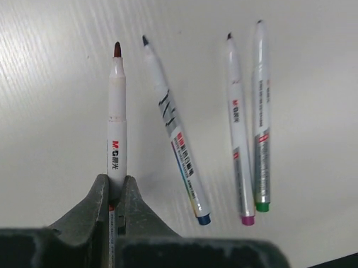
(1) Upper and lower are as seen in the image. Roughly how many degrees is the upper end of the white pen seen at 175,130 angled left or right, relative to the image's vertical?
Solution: 18 deg left
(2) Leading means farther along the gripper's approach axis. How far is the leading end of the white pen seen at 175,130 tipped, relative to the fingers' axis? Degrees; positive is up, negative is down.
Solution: 46
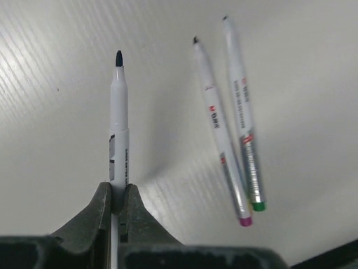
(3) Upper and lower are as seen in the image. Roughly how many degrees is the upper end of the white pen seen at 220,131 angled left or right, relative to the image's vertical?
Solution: 15 deg left
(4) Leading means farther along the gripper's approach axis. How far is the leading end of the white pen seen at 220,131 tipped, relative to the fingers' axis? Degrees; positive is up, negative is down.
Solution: 52
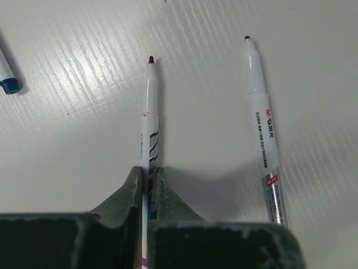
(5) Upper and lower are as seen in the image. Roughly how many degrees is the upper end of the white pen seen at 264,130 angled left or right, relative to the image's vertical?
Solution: 9 deg left
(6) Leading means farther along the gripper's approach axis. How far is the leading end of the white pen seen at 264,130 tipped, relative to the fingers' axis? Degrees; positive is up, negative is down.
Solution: 47
